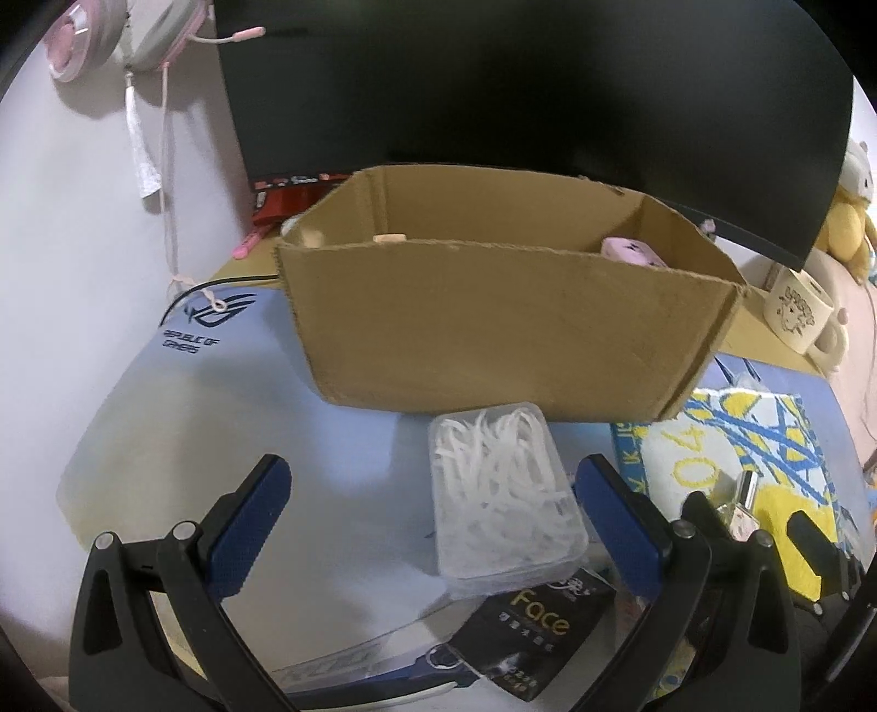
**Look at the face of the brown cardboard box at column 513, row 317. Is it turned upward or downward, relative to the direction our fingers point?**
Down.

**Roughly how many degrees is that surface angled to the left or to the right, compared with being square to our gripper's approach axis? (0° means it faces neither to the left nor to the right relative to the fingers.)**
9° left.

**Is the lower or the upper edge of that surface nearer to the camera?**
Upper.

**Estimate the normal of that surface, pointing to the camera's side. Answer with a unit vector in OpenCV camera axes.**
[-0.13, 0.71, -0.69]

